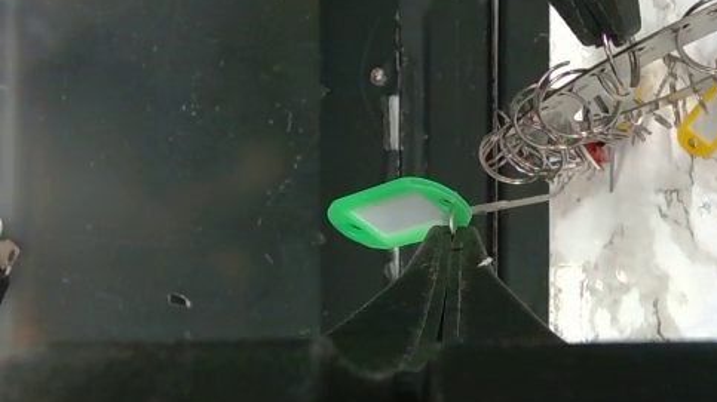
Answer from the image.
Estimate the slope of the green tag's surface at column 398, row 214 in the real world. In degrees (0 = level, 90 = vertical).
45°
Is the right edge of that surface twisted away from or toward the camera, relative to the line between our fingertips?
Toward
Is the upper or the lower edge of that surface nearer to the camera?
Upper
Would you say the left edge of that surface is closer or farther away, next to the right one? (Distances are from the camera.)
Farther away
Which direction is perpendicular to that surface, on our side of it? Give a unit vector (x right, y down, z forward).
[-0.44, 0.73, -0.53]
